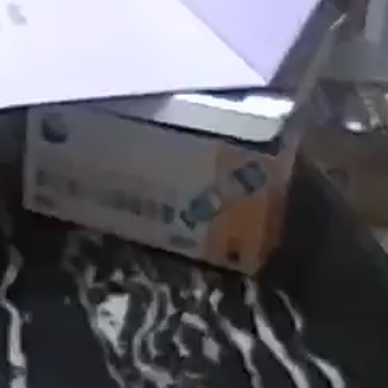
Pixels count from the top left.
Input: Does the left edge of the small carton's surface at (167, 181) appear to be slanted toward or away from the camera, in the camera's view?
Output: Away
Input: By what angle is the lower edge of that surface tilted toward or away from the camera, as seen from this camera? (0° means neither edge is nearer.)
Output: 24° away
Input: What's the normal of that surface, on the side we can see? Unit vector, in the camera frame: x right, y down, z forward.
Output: [-0.33, 0.39, -0.86]
